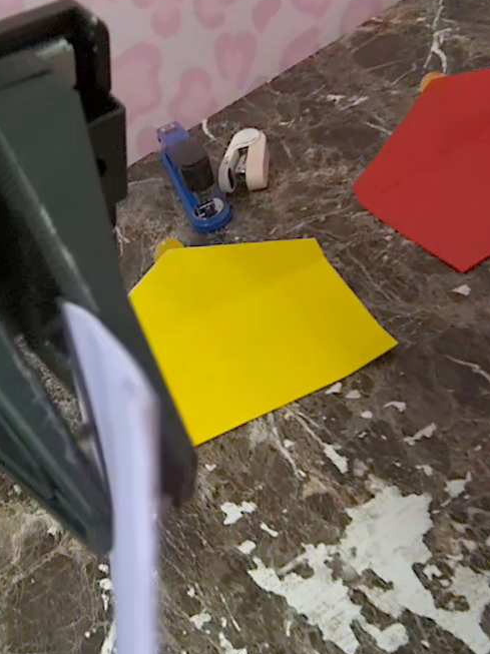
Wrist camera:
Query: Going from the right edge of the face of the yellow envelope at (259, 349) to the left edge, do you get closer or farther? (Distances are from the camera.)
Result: Farther
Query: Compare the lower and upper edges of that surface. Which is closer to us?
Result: Lower
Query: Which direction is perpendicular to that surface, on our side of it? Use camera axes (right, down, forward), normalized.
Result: (-0.20, -0.66, -0.72)
